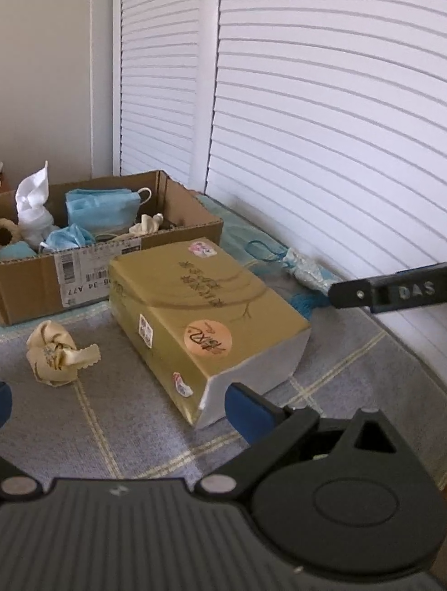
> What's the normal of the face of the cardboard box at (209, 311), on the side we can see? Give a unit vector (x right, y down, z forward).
(0.19, -0.77, -0.61)
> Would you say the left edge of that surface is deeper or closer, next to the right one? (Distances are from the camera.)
Closer
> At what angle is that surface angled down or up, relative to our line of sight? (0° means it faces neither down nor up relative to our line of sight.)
Up by 49 degrees
